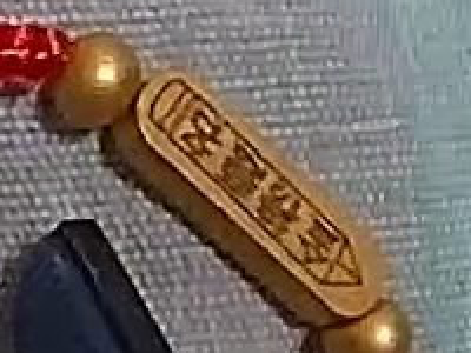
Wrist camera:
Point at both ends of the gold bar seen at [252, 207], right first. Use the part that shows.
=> [375, 312] and [128, 104]
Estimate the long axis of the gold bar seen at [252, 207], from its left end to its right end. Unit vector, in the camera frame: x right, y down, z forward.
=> x=0.75, y=0.62, z=0.22
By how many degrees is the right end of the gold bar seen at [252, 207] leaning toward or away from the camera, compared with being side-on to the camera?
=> Away from the camera by 14°
